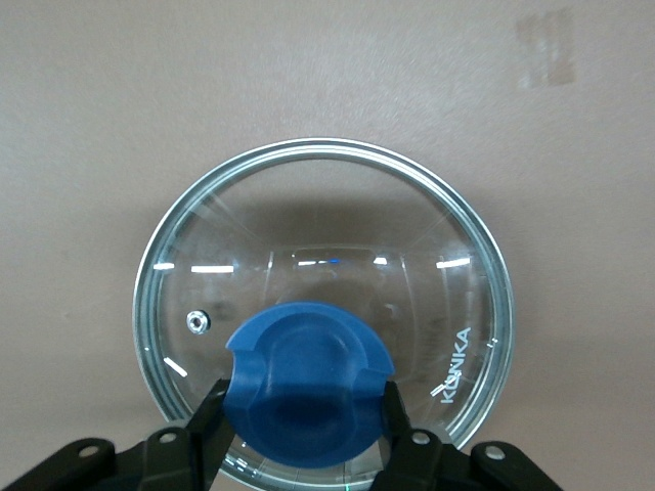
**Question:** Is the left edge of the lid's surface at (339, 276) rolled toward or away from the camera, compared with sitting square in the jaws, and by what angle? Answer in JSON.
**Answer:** {"direction": "away", "degrees": 2}

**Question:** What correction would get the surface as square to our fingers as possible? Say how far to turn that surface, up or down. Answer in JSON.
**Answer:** {"turn": "up", "degrees": 5}

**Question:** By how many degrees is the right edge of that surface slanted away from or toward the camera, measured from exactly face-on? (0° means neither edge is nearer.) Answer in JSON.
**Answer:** {"direction": "toward", "degrees": 1}

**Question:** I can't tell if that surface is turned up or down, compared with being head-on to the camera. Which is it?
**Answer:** Down

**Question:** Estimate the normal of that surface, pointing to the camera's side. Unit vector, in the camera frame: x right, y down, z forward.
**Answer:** x=-0.05, y=0.16, z=-0.99

